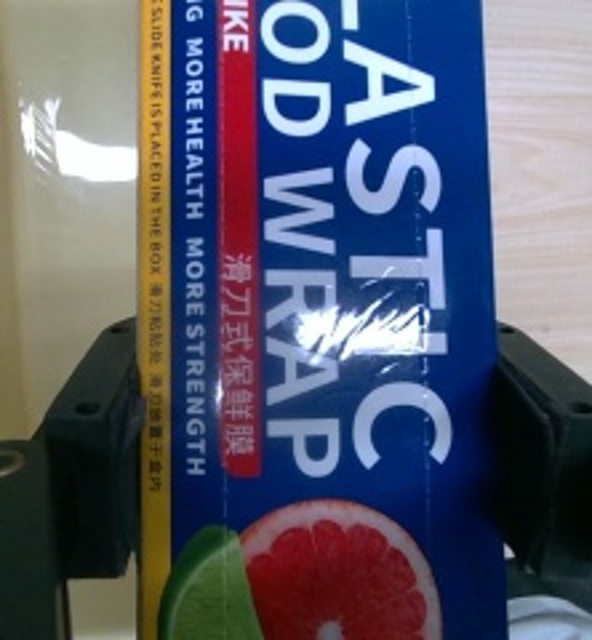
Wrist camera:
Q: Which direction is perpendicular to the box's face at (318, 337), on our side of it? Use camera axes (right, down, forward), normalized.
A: (0.17, -0.10, -0.98)
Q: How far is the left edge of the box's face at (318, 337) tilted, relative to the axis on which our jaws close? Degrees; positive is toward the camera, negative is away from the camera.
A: 5
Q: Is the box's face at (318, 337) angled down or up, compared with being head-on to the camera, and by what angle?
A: Up by 4 degrees.
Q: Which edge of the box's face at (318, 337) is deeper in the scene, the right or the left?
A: Right.
